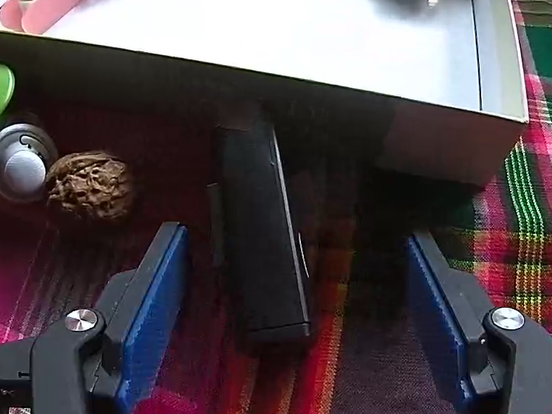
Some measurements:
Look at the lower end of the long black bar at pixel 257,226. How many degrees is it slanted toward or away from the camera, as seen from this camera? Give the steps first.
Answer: Ends: lower 280,347; upper 236,105
Axis, upper to lower (right, down, forward): x=0.18, y=0.90, z=-0.40
Result: toward by 23°
